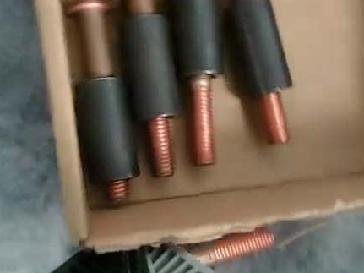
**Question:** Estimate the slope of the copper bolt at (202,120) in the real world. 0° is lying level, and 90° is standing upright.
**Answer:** 7°

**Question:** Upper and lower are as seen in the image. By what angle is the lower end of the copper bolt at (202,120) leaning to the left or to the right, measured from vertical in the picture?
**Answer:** right by 1°

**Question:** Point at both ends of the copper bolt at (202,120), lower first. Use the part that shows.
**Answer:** (203,165) and (200,74)

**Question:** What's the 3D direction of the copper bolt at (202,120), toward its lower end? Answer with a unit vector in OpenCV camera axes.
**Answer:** x=0.04, y=1.00, z=0.02

